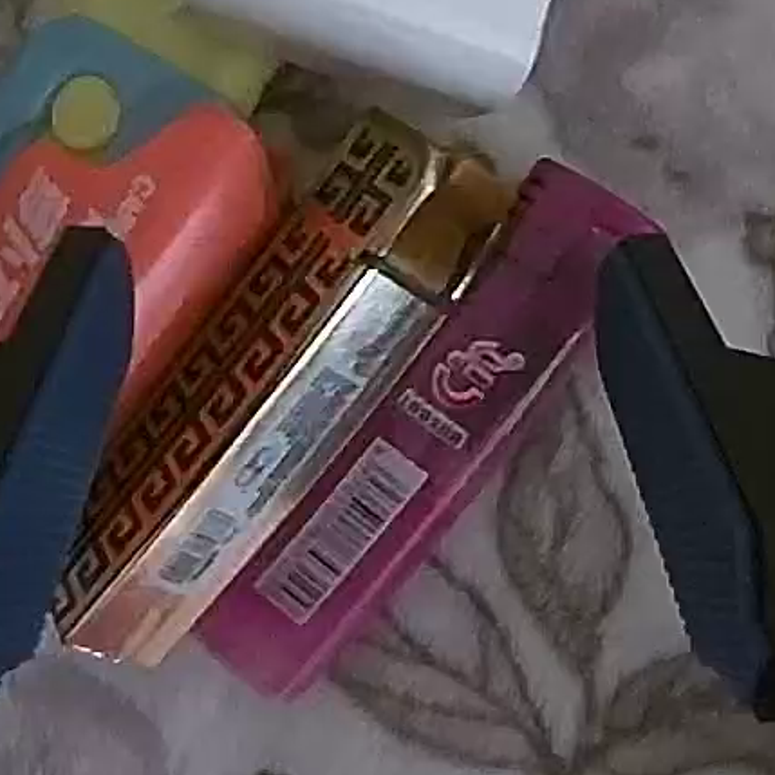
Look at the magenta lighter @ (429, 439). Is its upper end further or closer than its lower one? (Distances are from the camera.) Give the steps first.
Ends: upper (602, 186); lower (243, 679)
Axis, lower to upper (right, down, forward): [0.57, -0.81, -0.12]
Result: closer
